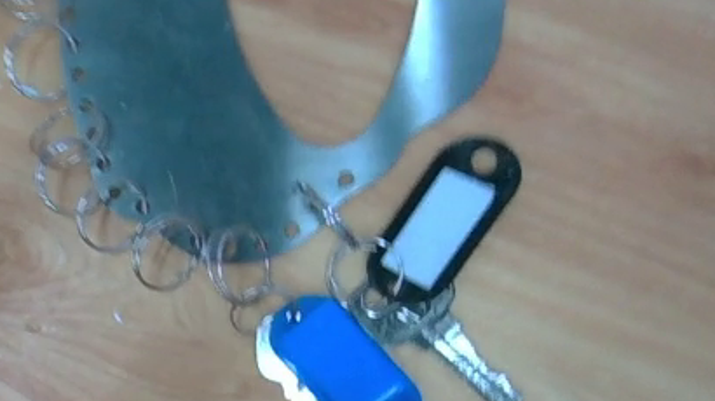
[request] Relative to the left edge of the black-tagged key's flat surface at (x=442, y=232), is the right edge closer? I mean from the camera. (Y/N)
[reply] N
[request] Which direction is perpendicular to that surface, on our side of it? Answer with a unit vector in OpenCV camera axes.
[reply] [0.13, -0.17, -0.98]
